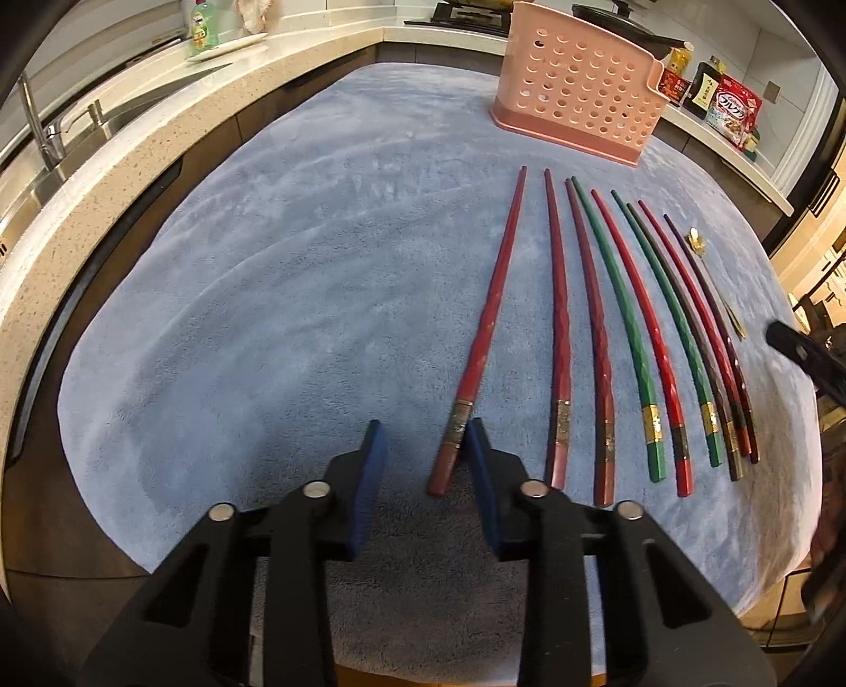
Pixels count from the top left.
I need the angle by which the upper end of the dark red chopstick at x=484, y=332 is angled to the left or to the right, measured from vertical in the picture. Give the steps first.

Ends: upper x=524, y=166; lower x=434, y=496
Result: Right by 15 deg.

